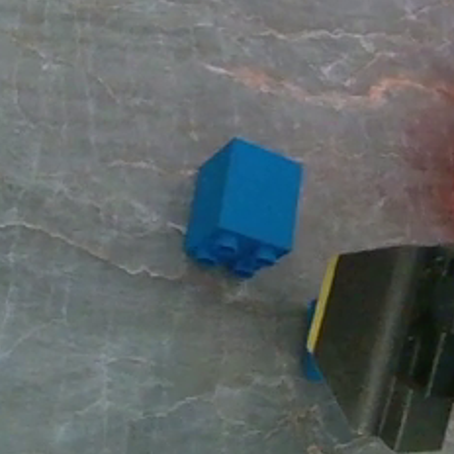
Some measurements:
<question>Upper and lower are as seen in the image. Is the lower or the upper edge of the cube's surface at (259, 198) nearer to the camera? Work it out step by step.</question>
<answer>Normal (right, down, forward): [0.45, -0.31, -0.84]
Result: The lower edge.</answer>
